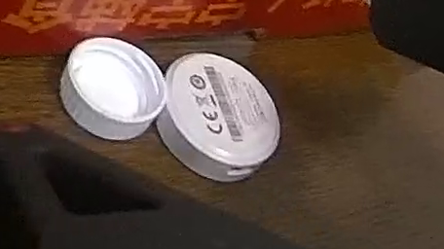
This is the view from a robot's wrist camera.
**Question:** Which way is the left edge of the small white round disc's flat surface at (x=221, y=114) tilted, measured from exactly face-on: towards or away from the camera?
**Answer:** towards

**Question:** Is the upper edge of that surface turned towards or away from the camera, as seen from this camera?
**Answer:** away

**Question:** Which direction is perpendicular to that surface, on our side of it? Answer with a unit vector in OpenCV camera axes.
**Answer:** [0.49, -0.60, -0.63]

